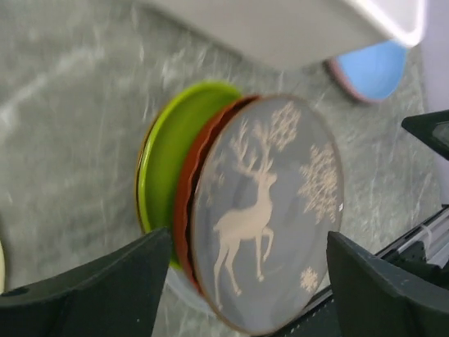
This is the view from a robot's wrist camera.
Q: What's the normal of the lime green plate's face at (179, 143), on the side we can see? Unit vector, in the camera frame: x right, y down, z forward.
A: (0.75, 0.03, -0.66)
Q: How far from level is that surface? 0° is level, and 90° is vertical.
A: 17°
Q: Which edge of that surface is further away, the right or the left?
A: the right edge
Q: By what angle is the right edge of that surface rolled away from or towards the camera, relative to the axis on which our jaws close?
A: 55° away from the camera
